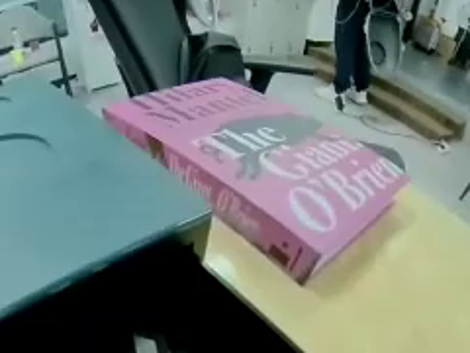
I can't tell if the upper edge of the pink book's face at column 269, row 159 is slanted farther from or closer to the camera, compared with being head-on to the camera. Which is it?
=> Farther from the camera.
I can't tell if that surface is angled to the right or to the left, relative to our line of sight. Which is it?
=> To the right.
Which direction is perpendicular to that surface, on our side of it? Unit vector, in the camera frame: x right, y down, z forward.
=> x=0.17, y=-0.82, z=-0.54
